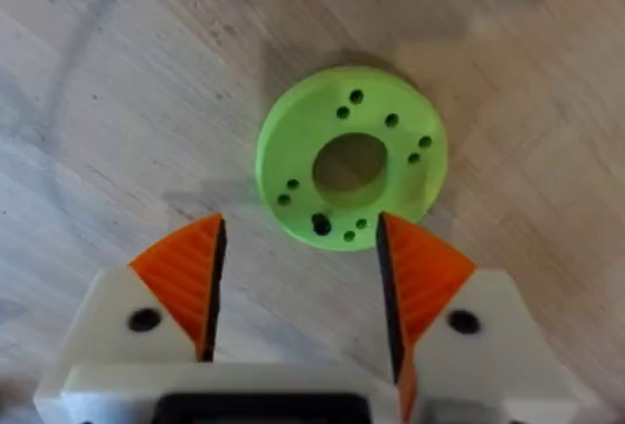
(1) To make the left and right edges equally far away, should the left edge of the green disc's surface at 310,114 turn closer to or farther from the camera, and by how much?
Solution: Turn it farther from the camera by 7 degrees
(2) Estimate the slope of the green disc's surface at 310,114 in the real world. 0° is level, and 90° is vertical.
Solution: 3 degrees
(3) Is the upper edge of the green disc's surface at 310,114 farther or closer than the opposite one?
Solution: Closer
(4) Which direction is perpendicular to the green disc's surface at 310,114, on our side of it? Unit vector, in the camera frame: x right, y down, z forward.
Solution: x=0.12, y=0.52, z=-0.85
